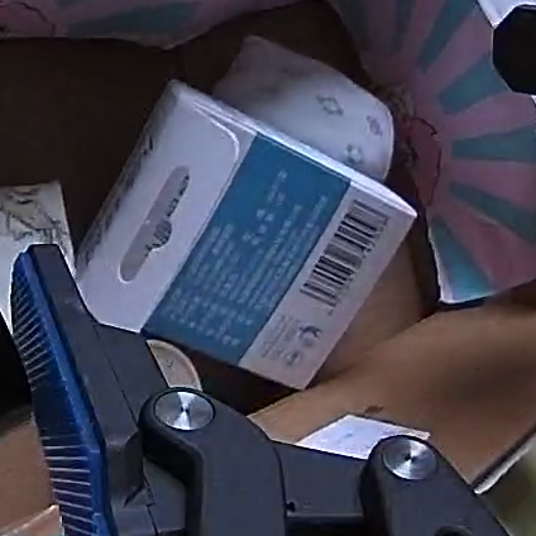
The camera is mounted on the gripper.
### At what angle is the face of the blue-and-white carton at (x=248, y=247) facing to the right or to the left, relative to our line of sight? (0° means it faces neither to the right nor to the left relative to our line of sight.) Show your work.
Normal (right, down, forward): [0.29, 0.42, -0.86]
Result: 17 degrees right

